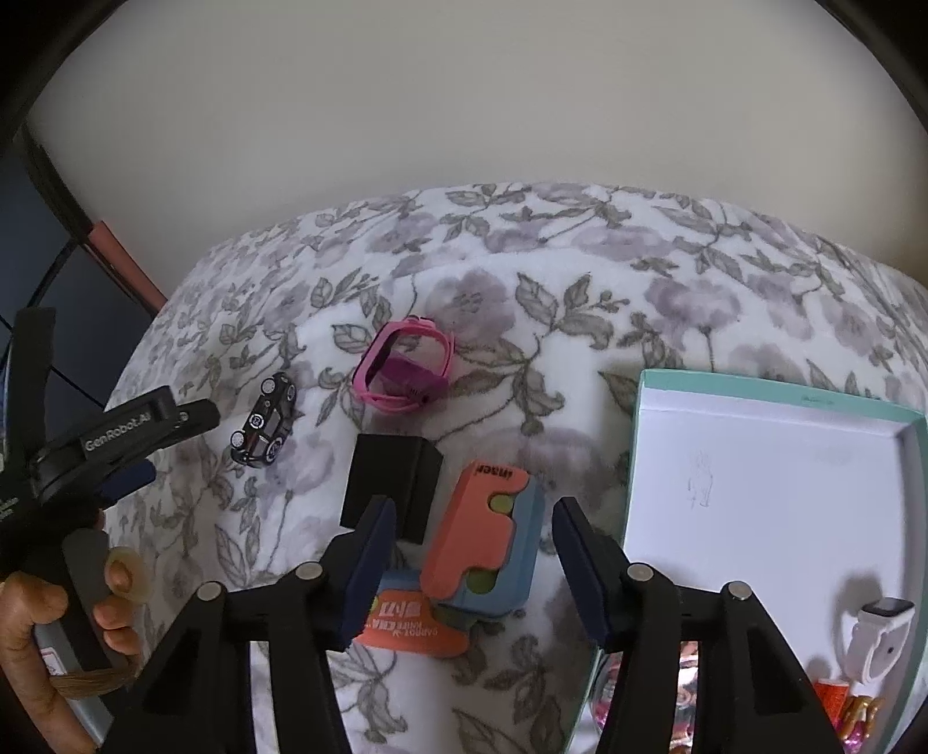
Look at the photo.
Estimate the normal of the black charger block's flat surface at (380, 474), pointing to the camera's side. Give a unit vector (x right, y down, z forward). x=-0.28, y=-0.49, z=-0.83
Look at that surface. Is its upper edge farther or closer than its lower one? Farther.
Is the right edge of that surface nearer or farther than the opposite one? Nearer.
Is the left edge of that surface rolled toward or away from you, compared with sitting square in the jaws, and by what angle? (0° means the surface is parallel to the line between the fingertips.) Away from me by 16°.
